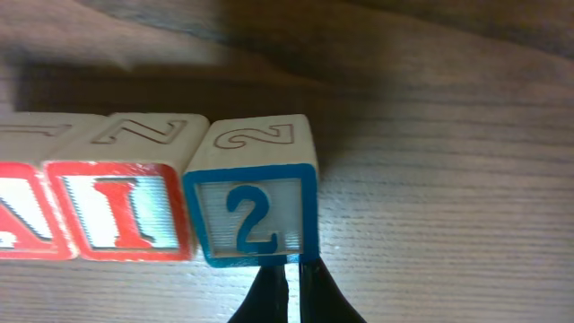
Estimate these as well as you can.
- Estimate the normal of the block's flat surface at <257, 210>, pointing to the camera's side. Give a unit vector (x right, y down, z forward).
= [0.04, 0.39, -0.92]
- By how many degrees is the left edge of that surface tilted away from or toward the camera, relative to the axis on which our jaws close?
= toward by 2 deg
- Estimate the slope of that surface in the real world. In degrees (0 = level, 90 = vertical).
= 5 deg
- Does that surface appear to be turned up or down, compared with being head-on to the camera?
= down
